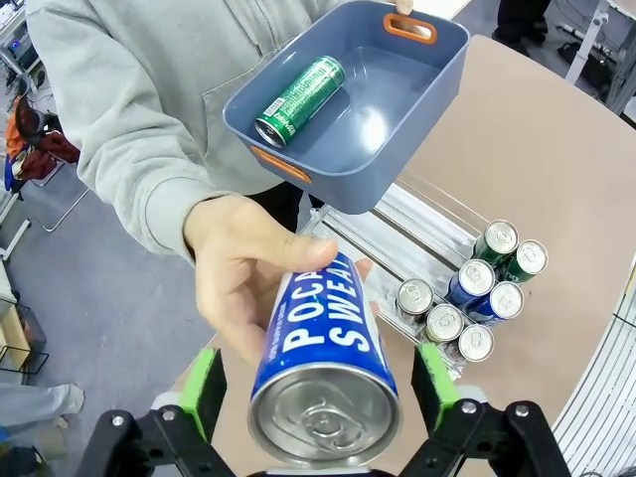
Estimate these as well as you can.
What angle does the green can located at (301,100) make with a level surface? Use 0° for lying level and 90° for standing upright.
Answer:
2 deg
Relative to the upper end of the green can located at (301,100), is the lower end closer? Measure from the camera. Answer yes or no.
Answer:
yes
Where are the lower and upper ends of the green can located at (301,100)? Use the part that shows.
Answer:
(265,139) and (338,62)
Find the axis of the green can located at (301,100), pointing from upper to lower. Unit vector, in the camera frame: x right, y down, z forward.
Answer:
x=-0.60, y=0.78, z=-0.14
